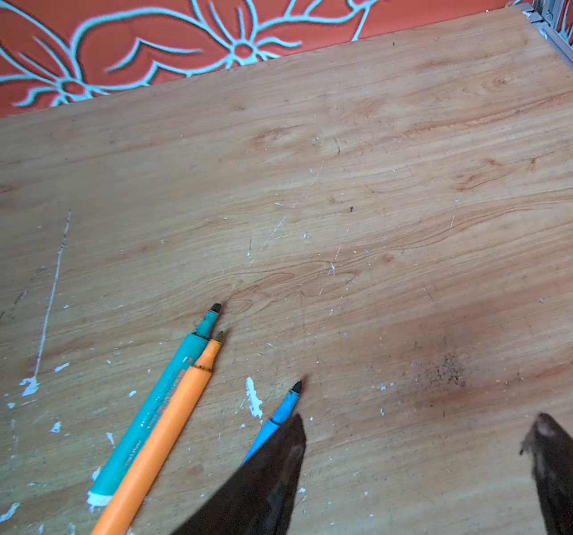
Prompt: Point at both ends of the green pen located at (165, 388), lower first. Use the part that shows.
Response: (91, 505) and (219, 303)

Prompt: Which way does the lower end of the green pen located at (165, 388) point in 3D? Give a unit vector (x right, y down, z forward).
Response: (-0.45, 0.84, -0.30)

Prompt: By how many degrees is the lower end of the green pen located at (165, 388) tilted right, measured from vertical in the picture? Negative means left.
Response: -32

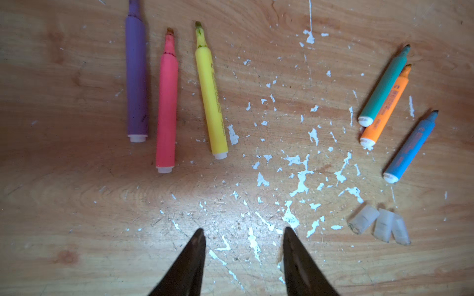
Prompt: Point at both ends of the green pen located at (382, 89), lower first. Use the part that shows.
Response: (361, 125) and (408, 44)

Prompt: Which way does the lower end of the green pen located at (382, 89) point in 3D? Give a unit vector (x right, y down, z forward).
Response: (-0.59, 0.80, -0.09)

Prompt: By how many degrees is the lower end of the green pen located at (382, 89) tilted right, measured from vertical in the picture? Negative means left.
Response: -30

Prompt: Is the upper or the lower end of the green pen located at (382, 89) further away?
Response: upper

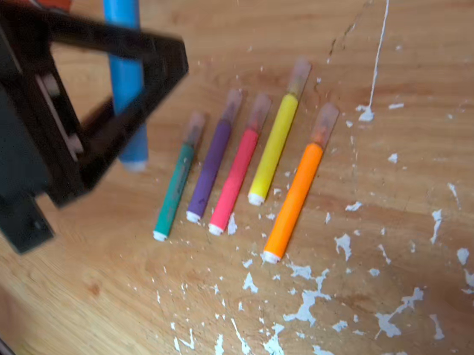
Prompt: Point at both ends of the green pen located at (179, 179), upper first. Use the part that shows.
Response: (200, 112) and (159, 240)

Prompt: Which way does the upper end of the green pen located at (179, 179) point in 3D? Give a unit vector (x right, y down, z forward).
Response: (0.26, -0.88, 0.40)

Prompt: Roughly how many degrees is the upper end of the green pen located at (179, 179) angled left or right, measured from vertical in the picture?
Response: right by 18°

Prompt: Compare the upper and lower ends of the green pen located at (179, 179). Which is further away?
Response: upper

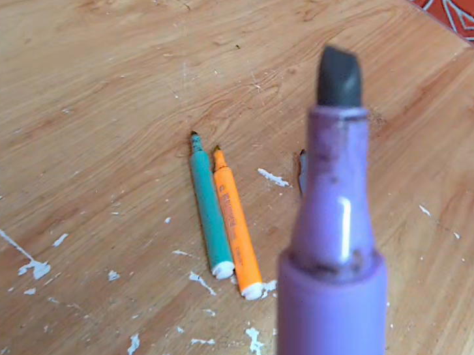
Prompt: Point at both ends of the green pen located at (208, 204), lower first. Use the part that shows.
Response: (223, 279) and (193, 131)

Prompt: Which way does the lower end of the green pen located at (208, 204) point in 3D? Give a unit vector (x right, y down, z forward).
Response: (0.22, 0.80, -0.56)

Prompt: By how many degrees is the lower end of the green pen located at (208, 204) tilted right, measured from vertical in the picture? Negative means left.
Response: 11

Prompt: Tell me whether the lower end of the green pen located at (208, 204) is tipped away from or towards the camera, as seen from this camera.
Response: towards

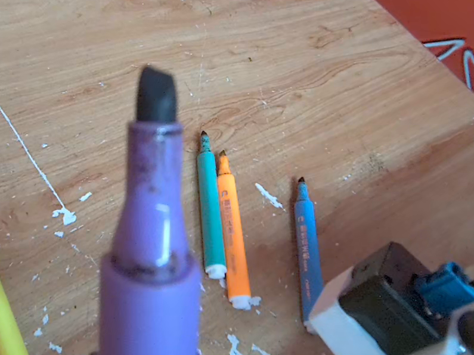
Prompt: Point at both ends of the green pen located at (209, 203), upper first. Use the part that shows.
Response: (203, 131) and (216, 279)

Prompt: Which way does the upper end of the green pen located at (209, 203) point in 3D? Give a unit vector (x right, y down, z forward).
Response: (-0.11, -0.84, 0.53)

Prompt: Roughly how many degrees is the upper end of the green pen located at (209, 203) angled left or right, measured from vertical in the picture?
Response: left by 5°

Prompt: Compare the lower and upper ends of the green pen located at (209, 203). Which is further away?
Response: upper

